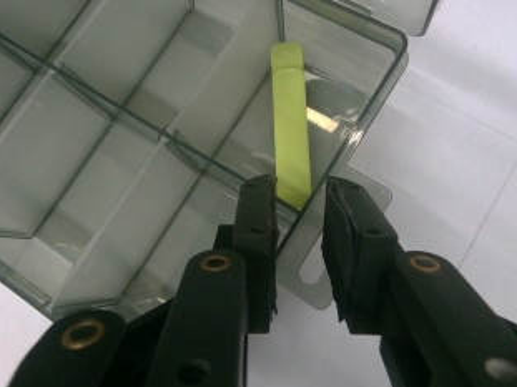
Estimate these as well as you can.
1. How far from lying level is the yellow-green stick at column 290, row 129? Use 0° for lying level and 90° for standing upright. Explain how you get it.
Ends: upper column 287, row 42; lower column 293, row 210
Axis, lower to upper (right, down, forward): (-0.02, -0.98, 0.19)
Up: (-0.13, -0.20, -0.97)
Result: 1 deg
